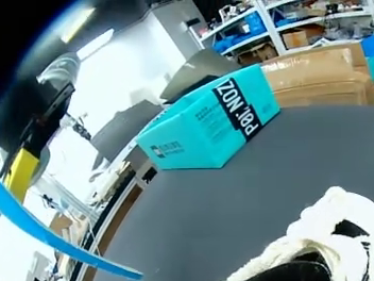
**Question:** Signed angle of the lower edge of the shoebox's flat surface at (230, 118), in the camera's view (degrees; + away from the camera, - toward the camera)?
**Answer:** -6

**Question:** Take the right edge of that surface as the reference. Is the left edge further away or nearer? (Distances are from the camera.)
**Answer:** Nearer.

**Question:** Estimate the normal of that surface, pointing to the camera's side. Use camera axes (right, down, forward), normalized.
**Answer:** (0.46, -0.05, -0.89)

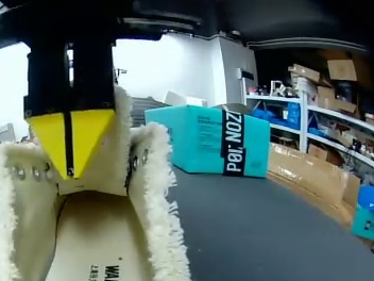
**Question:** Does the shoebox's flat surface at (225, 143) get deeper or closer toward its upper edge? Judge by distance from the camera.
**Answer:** Closer.

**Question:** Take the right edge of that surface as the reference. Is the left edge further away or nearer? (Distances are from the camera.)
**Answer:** Nearer.

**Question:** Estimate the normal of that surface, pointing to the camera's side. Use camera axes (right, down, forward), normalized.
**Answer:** (0.40, 0.12, -0.91)

